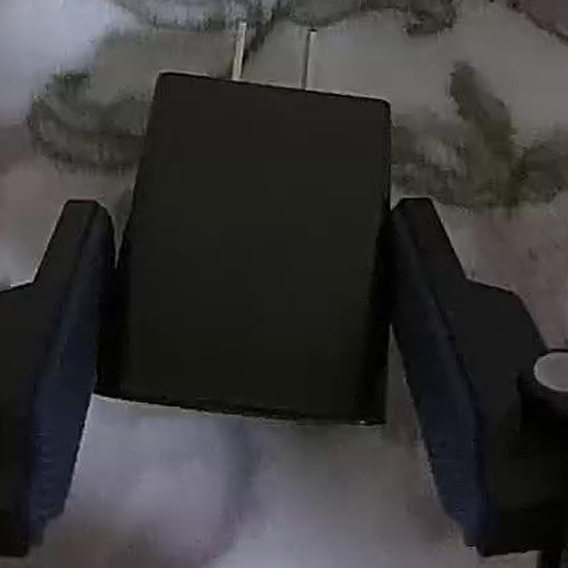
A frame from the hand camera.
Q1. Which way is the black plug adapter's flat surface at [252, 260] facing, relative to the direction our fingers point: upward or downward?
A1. upward

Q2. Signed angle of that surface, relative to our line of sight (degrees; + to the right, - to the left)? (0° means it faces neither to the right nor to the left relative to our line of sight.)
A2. 4

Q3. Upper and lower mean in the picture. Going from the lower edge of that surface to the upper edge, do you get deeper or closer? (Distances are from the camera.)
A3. deeper

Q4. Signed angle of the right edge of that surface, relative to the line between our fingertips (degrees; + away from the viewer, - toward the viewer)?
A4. 2

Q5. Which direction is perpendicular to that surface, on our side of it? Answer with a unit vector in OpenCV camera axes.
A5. x=0.10, y=-0.19, z=-0.98

